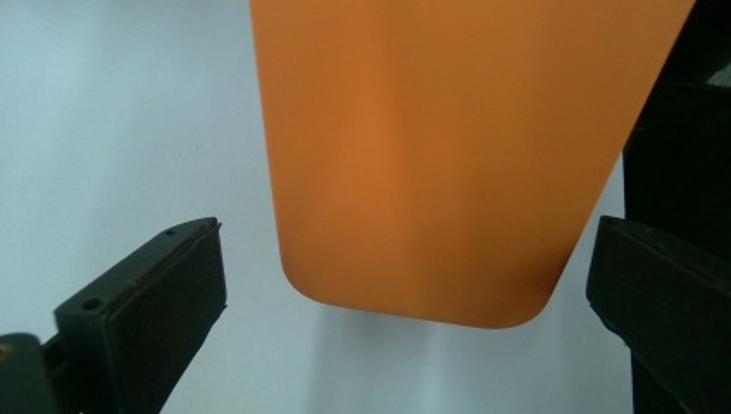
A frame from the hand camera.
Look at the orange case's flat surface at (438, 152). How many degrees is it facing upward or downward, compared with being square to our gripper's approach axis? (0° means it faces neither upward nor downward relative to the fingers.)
Down by 17°
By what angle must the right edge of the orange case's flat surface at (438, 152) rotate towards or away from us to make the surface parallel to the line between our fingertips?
Turn it away from us by 9°
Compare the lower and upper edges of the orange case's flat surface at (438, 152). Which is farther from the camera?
Lower
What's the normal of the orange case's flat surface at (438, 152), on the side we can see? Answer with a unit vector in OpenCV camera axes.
[-0.16, 0.56, -0.81]
